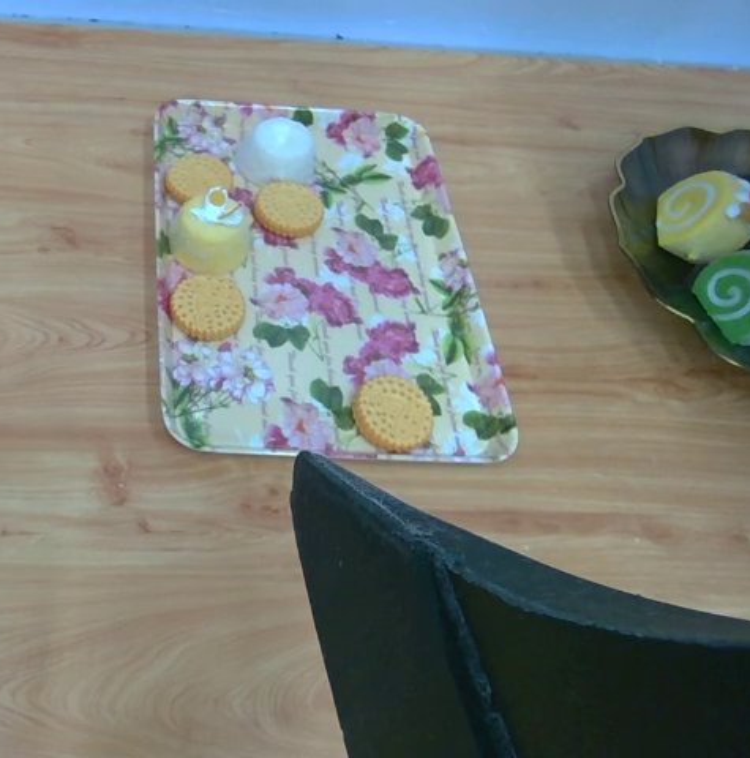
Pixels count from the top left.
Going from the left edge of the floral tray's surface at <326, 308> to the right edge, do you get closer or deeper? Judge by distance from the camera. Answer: Deeper.
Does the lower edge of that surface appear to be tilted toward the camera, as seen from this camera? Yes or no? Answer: Yes.
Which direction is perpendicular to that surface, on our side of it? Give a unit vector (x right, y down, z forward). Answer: (0.38, -0.49, -0.78)
